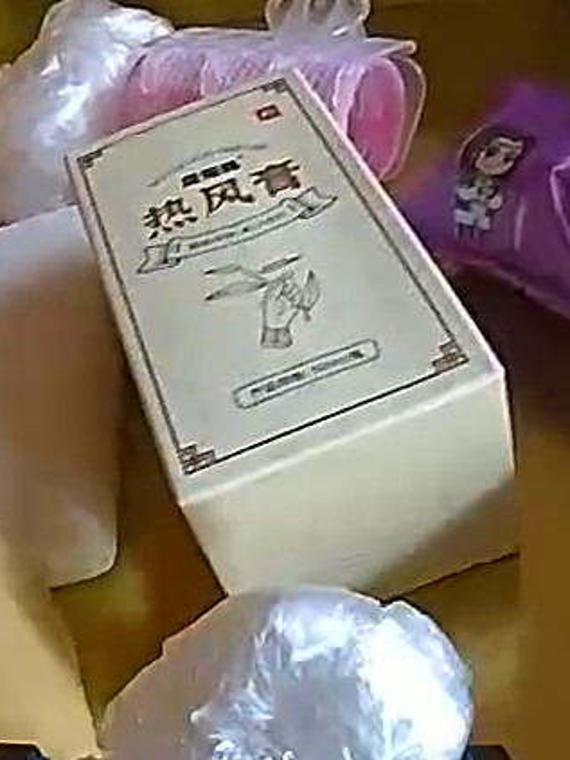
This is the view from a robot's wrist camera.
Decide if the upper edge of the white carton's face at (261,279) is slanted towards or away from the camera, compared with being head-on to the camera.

away from the camera

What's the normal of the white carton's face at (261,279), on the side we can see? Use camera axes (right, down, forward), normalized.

(-0.21, -0.62, -0.76)

